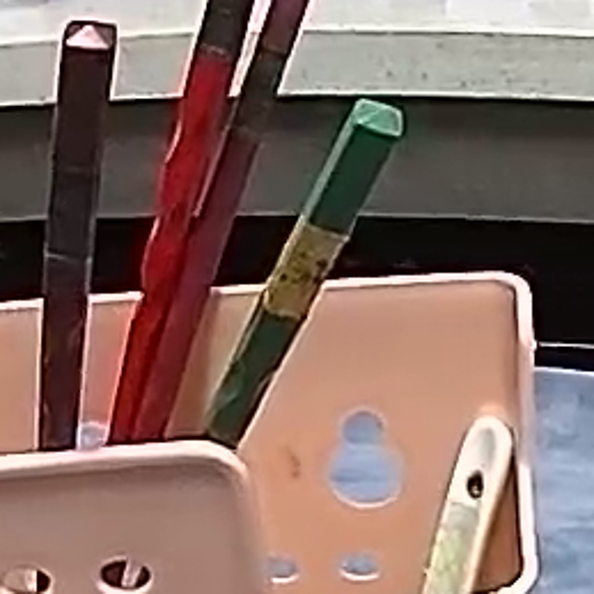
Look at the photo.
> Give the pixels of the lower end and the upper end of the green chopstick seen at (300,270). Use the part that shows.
(216,440) and (388,102)
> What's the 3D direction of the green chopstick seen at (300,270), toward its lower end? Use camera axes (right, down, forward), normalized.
(-0.34, 0.68, 0.65)
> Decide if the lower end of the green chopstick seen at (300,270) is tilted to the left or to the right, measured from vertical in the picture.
left
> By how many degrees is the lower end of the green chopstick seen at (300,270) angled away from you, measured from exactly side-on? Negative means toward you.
40
